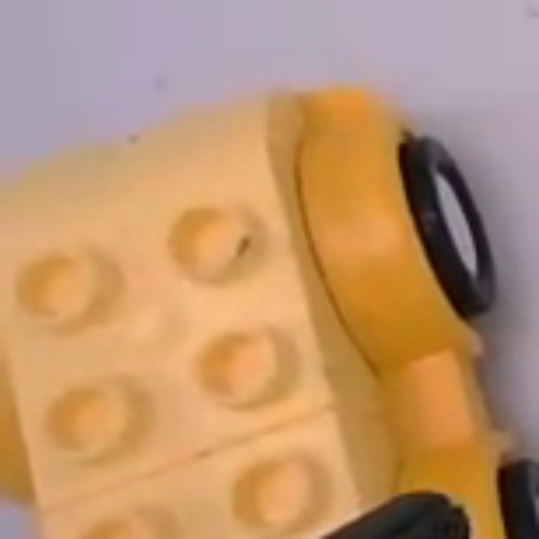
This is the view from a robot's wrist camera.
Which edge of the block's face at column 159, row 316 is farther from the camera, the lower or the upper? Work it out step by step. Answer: Normal (right, down, forward): (-0.31, -0.20, -0.93)
Result: the upper edge
